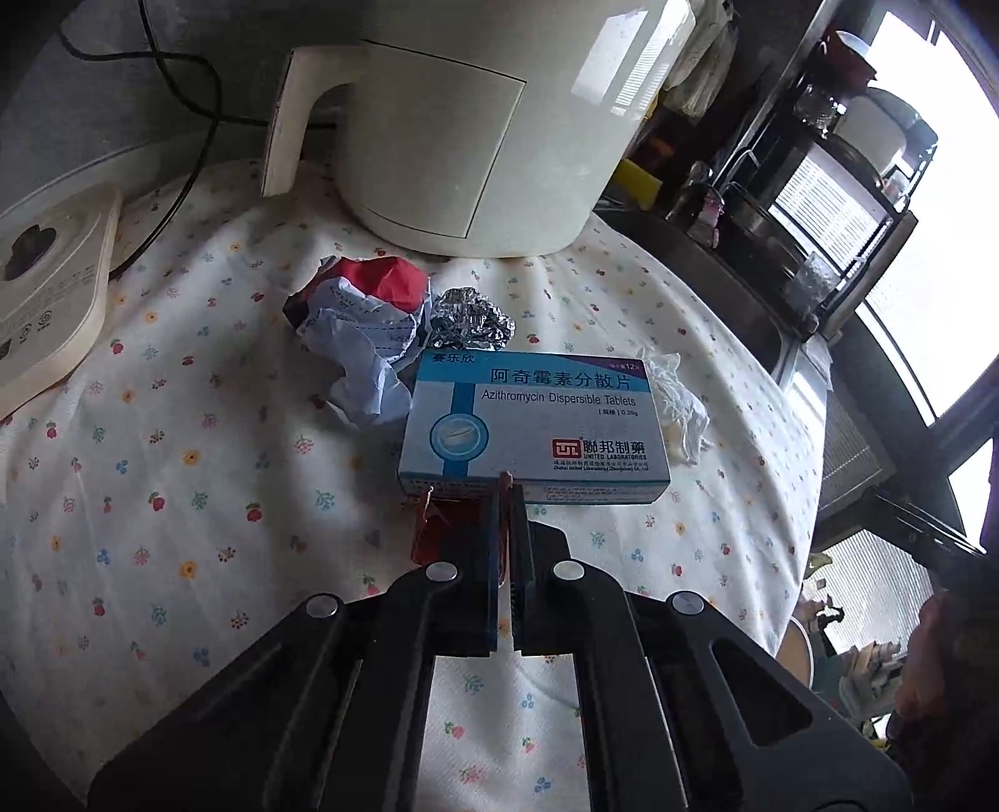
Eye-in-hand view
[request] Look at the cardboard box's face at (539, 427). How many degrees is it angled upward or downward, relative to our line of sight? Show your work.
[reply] Normal (right, down, forward): (0.04, -0.58, -0.81)
Result: 33° up.
